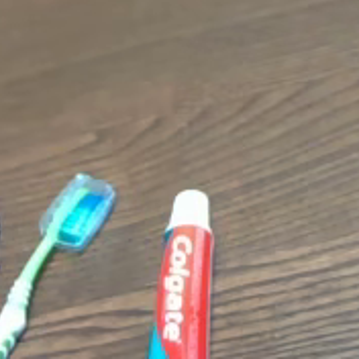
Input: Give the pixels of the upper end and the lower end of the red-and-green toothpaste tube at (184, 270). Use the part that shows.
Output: (191, 190) and (177, 358)
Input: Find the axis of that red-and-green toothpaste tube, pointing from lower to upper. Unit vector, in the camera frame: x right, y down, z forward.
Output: [0.07, -0.79, 0.62]
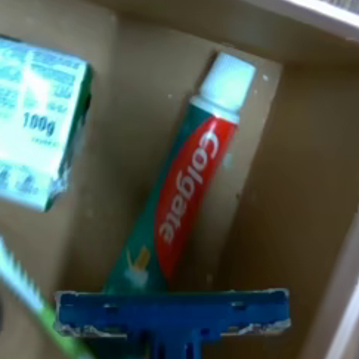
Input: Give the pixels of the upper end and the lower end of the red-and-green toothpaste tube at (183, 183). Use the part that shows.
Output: (239, 59) and (129, 302)
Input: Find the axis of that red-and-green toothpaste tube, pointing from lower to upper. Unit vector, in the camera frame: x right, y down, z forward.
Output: [0.41, -0.90, -0.12]
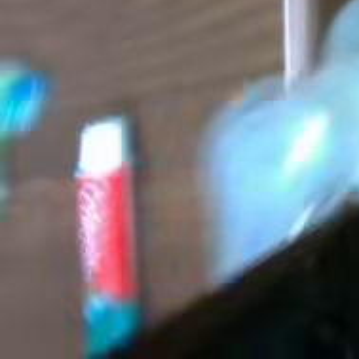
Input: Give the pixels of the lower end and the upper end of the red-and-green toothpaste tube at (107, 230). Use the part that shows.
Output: (112, 349) and (101, 119)
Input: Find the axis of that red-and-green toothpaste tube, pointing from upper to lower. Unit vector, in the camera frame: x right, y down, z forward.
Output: [0.09, 0.94, 0.33]
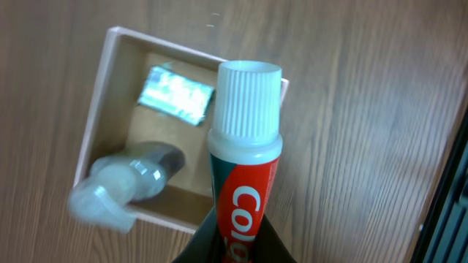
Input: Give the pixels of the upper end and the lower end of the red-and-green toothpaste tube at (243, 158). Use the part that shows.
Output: (253, 61) and (233, 262)
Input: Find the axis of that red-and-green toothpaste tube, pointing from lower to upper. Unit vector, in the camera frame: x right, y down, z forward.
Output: [0.08, -0.97, -0.23]
